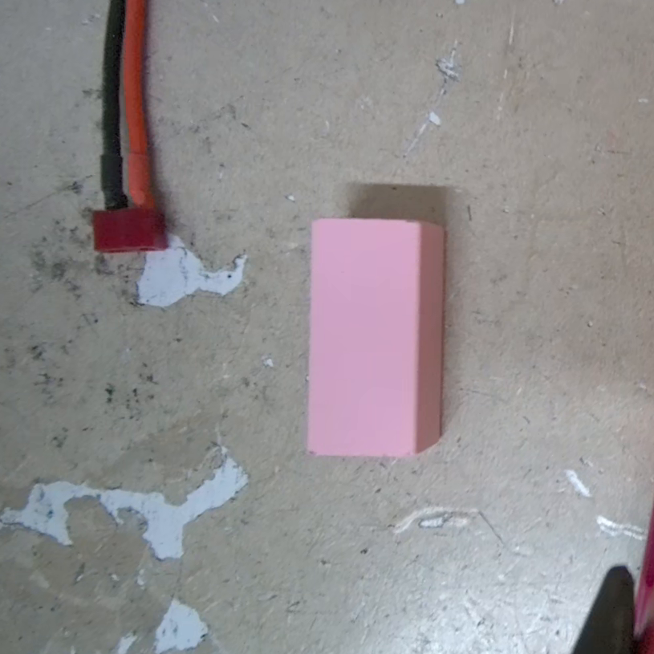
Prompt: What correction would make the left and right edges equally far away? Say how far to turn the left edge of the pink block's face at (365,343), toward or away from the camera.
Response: turn it toward the camera by 31 degrees

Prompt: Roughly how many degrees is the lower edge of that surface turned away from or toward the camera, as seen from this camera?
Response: away from the camera by 5 degrees

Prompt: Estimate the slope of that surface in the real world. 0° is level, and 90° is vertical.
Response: 1 degree

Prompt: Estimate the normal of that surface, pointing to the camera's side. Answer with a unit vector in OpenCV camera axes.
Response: [-0.56, 0.05, -0.83]

